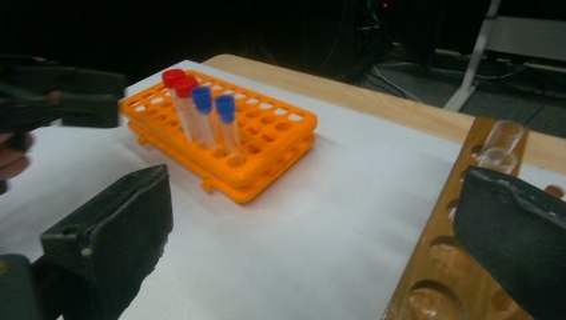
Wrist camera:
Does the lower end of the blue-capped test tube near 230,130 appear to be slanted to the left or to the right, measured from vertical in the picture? right
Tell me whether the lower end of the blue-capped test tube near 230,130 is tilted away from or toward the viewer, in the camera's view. away
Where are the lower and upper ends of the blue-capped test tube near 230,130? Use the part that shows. 237,165 and 223,95
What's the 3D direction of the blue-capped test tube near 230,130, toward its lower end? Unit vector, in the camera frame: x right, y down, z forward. x=0.04, y=0.74, z=0.68
